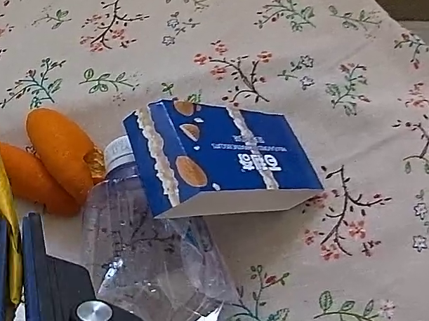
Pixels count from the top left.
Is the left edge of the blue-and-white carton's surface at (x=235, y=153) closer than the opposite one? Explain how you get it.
Normal (right, down, forward): (0.50, -0.62, -0.61)
Result: Yes
